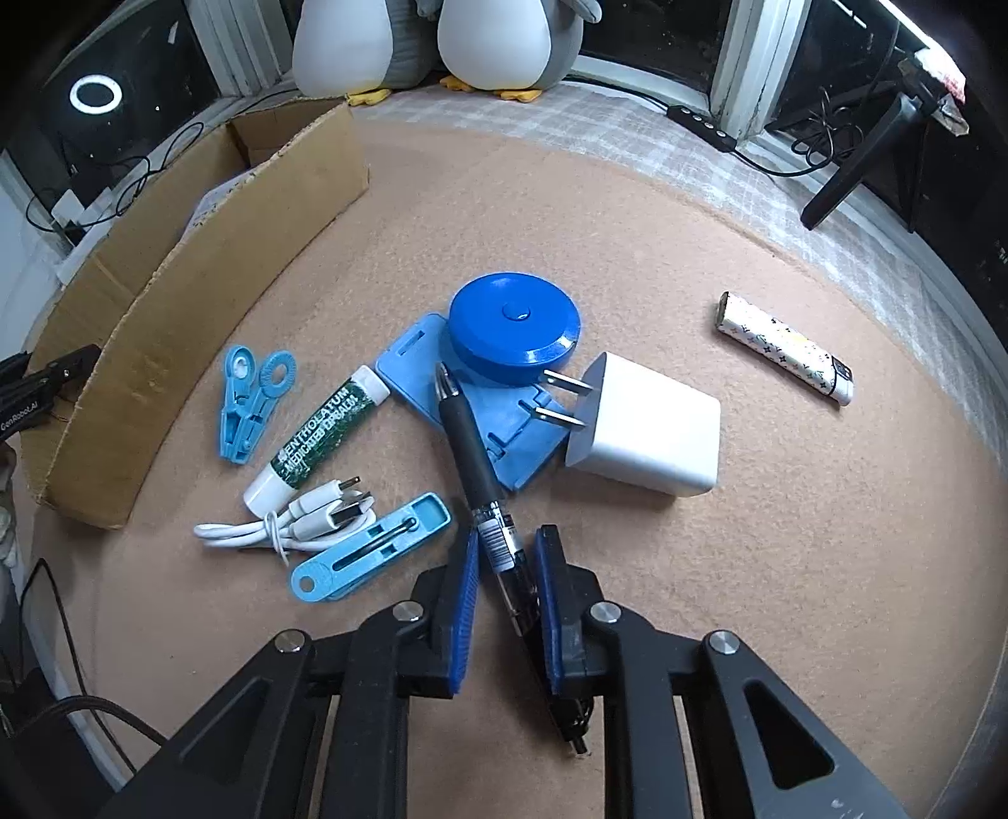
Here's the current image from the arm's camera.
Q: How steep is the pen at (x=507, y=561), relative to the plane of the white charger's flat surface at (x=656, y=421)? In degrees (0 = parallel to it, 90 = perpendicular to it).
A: 5 degrees.
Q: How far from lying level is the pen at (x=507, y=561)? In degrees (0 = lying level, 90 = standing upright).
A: 3 degrees.
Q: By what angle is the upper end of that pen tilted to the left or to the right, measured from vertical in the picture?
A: To the left by 20 degrees.
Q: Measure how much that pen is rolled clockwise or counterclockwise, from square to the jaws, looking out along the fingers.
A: Counterclockwise by 23 degrees.
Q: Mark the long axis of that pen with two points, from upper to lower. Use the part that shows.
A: (x=438, y=362) and (x=582, y=755)
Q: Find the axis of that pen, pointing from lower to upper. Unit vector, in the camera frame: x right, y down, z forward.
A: (-0.33, -0.88, 0.33)
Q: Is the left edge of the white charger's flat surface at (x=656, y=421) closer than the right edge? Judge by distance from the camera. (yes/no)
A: Yes.
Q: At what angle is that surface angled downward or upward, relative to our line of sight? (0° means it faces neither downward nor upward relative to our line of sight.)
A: Upward by 20 degrees.
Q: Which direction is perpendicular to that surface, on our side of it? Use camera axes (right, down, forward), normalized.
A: (0.20, -0.31, -0.93)
